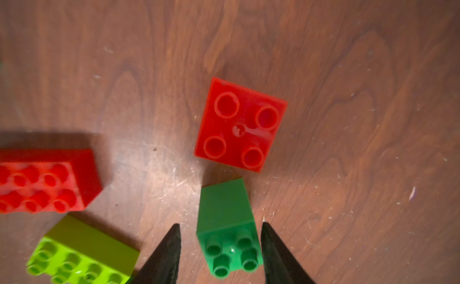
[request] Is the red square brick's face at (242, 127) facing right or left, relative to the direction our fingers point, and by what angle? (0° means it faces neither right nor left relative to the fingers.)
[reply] 4° right
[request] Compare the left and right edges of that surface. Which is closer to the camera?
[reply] left
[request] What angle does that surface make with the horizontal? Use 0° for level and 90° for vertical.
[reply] 1°
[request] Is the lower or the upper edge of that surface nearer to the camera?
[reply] upper
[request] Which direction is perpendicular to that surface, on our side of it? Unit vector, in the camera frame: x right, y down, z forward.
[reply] [0.11, 0.37, -0.92]
